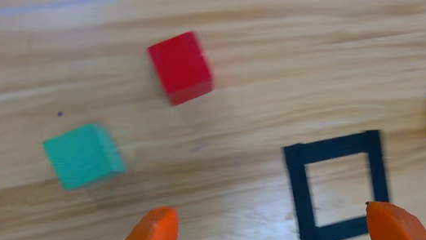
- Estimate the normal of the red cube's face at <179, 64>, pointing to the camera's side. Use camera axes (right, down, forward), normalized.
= (0.01, -0.12, -0.99)
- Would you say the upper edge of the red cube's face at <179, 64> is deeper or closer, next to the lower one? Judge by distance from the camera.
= Deeper
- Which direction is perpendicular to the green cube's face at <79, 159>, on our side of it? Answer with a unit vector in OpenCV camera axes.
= (0.02, -0.17, -0.99)
